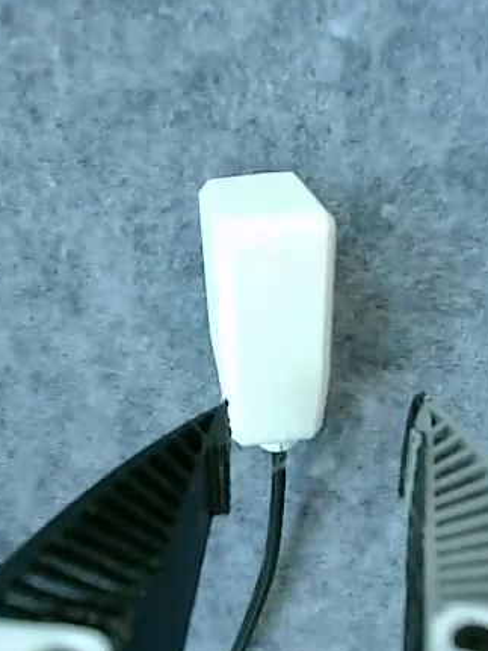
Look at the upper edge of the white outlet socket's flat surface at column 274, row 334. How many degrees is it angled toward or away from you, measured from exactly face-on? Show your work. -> Normal (right, down, forward): x=0.01, y=0.47, z=-0.88
Result: 29 degrees toward.
